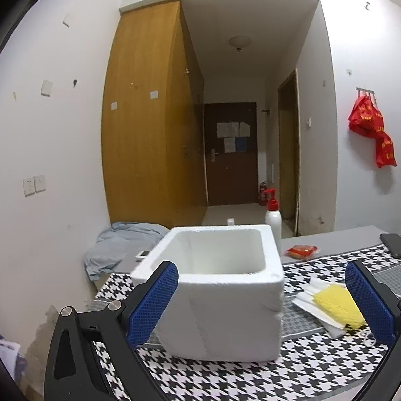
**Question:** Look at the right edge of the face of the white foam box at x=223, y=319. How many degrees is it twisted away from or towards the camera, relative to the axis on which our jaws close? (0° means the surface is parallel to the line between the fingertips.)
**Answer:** 3 degrees away from the camera

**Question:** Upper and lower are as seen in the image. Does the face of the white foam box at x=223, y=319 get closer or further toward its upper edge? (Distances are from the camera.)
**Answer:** Closer

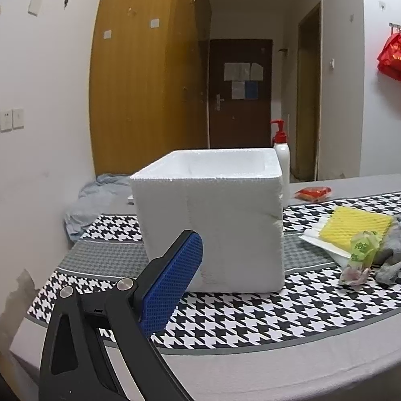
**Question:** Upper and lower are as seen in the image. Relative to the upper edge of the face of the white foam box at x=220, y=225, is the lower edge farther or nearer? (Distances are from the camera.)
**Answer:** Farther

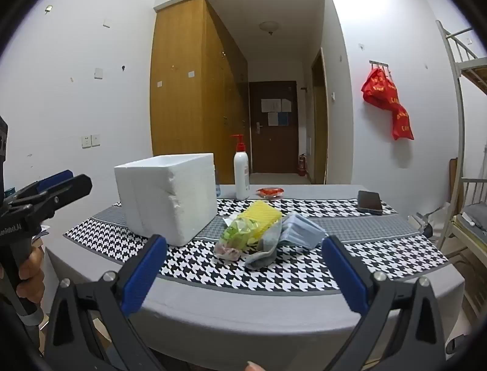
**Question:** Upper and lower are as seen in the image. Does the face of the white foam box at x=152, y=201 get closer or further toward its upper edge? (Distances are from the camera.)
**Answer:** Closer

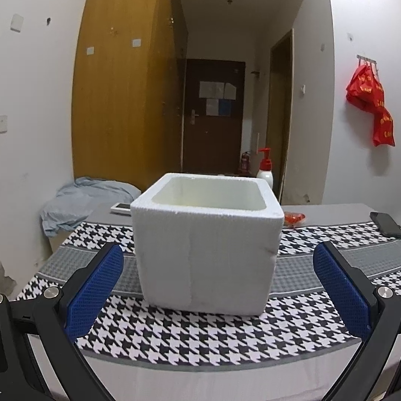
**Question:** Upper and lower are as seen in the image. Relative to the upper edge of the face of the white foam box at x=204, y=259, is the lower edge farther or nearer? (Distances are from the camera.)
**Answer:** Farther

